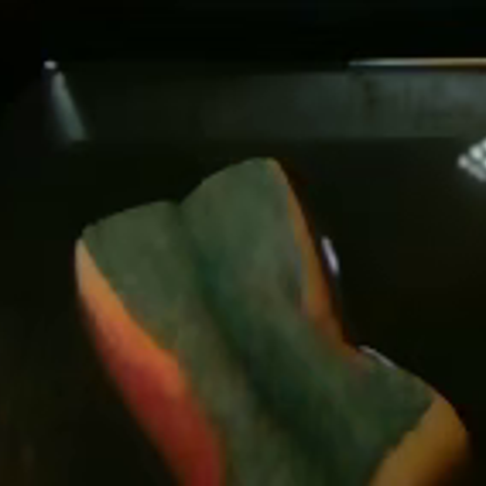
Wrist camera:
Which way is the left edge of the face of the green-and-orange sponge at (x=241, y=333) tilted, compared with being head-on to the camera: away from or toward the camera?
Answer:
Away.
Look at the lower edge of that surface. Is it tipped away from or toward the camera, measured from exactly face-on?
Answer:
Toward.
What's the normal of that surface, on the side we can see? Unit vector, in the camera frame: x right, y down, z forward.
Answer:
[-0.13, -0.65, -0.75]
